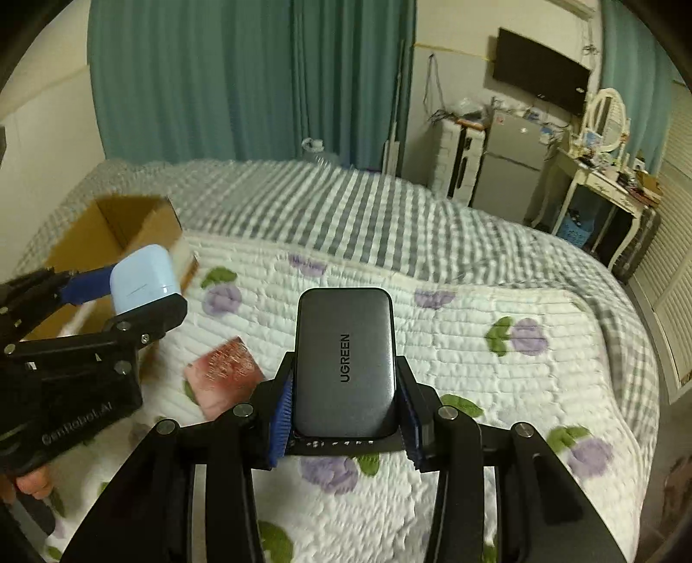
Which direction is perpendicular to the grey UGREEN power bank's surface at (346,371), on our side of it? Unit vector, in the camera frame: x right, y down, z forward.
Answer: [-0.07, -0.58, -0.81]
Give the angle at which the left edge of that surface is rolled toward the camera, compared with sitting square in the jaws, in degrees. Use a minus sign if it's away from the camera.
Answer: -5
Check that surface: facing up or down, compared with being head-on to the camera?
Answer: up
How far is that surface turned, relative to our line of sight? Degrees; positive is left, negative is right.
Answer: 4
